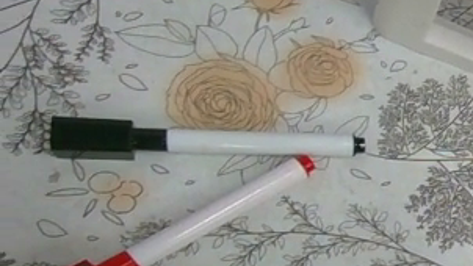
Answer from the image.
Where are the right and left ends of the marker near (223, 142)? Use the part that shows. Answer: (364, 146) and (48, 137)
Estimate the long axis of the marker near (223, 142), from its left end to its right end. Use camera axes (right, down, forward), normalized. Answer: (1.00, 0.01, -0.01)
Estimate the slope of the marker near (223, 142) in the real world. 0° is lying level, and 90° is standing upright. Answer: 2 deg
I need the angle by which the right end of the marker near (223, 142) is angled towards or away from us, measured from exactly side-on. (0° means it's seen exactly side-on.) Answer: 1 deg towards us
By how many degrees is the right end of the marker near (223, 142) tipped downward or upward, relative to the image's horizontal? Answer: 2 deg downward
